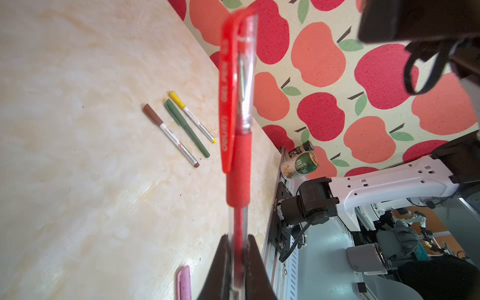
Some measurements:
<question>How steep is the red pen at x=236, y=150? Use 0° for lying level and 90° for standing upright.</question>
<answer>37°.</answer>
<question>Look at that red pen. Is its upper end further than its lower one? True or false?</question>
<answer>False.</answer>
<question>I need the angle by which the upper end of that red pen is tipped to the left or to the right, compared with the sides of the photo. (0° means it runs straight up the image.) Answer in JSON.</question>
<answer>{"direction": "left", "degrees": 1}</answer>
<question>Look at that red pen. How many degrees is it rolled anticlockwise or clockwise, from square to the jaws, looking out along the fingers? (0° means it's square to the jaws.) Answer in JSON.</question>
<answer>{"direction": "anticlockwise", "degrees": 1}</answer>
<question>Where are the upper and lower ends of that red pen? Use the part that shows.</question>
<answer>x=234, y=8 and x=238, y=298</answer>
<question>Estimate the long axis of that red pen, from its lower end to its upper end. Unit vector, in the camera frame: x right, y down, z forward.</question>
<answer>(-0.01, -0.94, -0.33)</answer>
